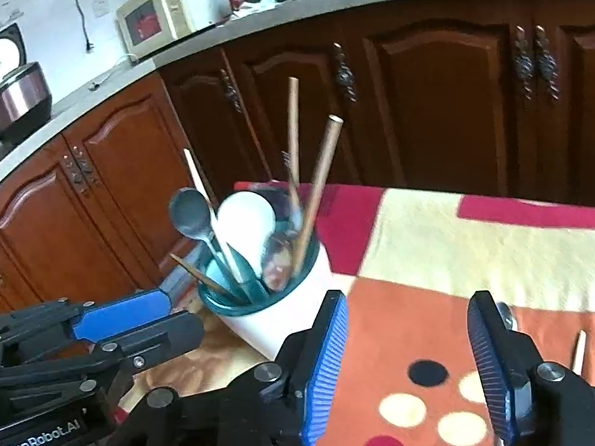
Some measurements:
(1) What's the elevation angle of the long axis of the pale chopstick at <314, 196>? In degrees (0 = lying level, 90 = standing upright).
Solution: 57 deg
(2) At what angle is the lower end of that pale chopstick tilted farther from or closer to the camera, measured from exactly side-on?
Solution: 33 deg farther from the camera
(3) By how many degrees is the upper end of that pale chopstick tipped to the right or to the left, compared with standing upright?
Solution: 32 deg to the right
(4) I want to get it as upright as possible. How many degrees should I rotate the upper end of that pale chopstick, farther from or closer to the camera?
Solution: Turn it 7 deg farther from the camera
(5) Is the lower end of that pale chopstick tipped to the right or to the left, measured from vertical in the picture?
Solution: To the left
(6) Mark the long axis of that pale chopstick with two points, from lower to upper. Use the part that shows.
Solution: <294, 277> and <338, 116>
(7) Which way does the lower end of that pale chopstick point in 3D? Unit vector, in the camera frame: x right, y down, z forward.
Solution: (-0.19, 0.79, 0.58)
